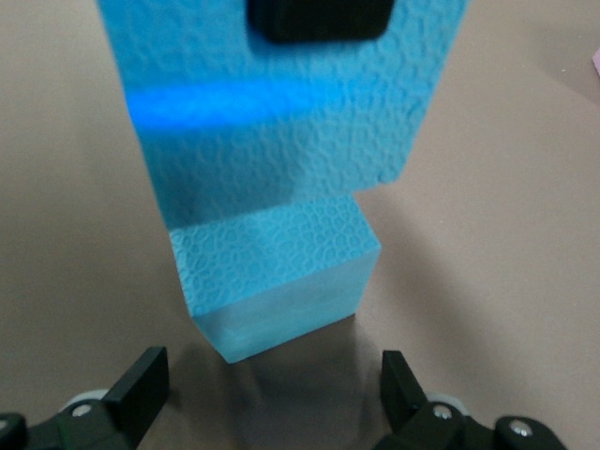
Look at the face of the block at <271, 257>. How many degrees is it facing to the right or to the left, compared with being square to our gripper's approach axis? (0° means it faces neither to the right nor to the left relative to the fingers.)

2 deg right

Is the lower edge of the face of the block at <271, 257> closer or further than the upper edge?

closer

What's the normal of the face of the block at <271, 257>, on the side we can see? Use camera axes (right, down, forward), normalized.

[0.02, -0.51, -0.86]

